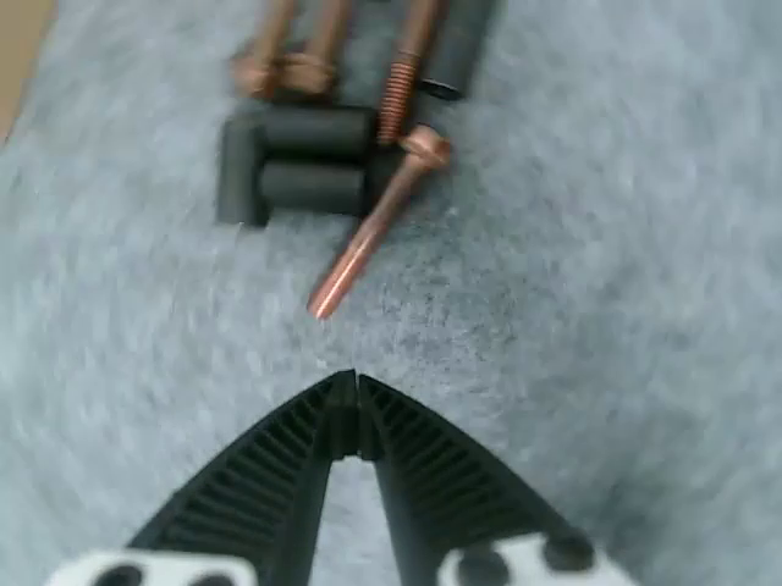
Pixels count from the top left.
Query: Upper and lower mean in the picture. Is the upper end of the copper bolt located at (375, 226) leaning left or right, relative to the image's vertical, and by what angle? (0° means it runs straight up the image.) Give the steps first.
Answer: Ends: upper (437, 132); lower (315, 316)
Result: 33° right
